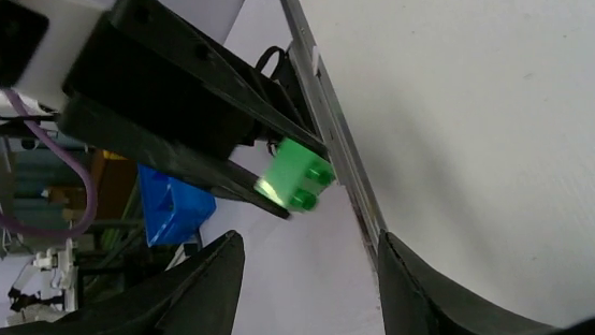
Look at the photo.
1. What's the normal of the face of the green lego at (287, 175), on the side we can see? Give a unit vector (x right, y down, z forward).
(-0.37, -0.17, -0.92)
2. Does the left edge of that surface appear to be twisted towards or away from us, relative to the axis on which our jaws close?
away from us
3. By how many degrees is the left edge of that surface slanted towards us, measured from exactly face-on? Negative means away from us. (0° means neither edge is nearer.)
-23
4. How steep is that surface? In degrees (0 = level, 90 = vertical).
37°
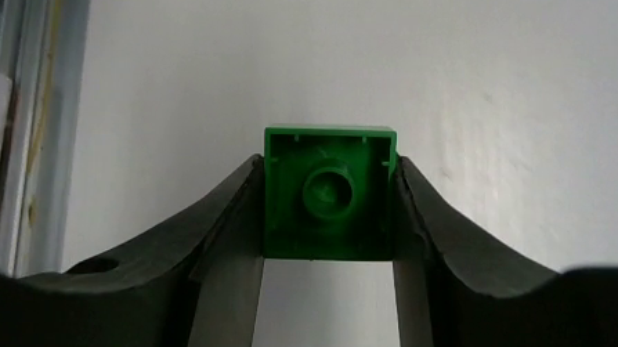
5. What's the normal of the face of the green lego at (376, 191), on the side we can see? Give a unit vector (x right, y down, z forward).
(0.04, -0.12, -0.99)
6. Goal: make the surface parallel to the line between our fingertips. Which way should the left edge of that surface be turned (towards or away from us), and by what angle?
turn it 7° away from us
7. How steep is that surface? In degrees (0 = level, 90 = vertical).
9°
